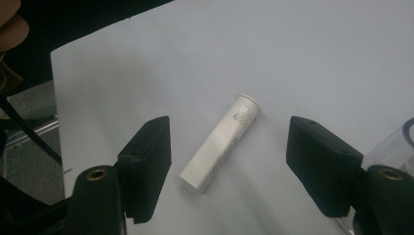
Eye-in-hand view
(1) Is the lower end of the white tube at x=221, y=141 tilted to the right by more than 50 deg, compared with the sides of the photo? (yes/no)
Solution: No.
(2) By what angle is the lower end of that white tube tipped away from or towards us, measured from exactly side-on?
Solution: Towards us by 18 deg.
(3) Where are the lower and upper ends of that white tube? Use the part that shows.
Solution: x=190, y=185 and x=252, y=98
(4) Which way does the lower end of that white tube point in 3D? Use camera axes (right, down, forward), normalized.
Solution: x=-0.59, y=0.74, z=-0.33
